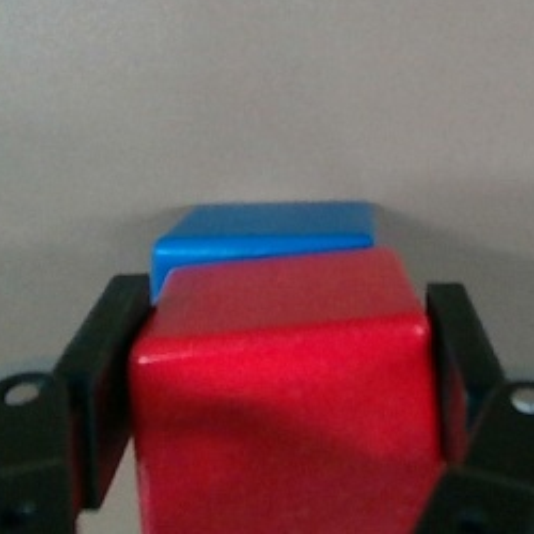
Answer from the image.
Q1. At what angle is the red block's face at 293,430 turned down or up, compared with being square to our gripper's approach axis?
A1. 7 degrees up

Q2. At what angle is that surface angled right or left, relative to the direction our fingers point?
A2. 4 degrees right

